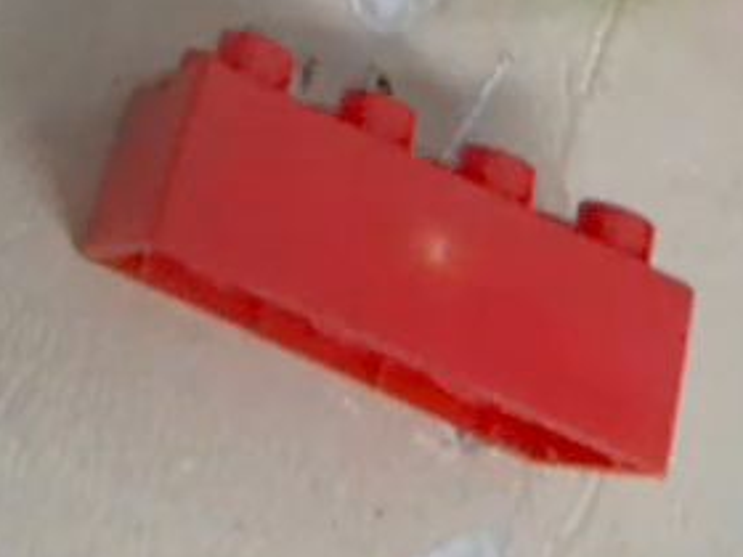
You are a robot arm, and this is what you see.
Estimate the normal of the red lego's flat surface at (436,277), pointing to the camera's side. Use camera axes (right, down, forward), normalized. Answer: (0.37, -0.03, -0.93)
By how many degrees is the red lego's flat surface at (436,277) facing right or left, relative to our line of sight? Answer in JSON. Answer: {"direction": "right", "degrees": 23}
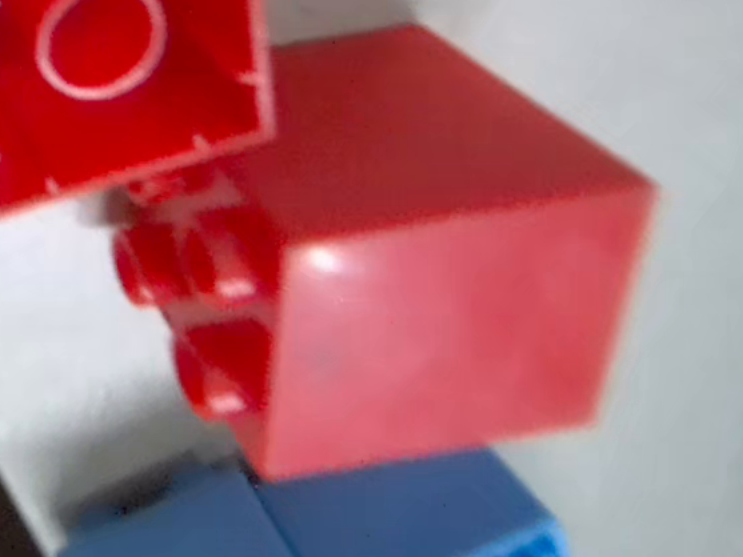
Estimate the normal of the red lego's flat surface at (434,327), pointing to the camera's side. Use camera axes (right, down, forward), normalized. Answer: (0.53, 0.61, -0.59)
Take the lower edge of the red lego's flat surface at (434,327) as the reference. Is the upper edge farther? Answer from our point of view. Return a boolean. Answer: False
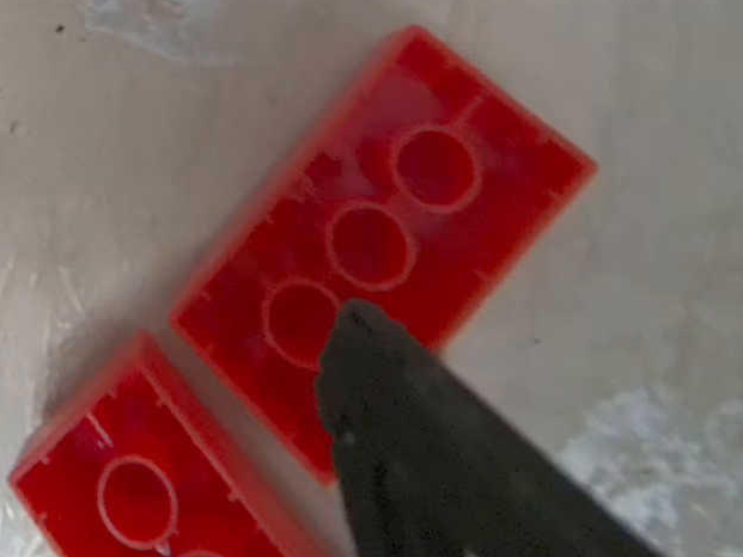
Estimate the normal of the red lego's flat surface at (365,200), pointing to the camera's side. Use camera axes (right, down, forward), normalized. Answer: (0.14, 0.15, -0.98)
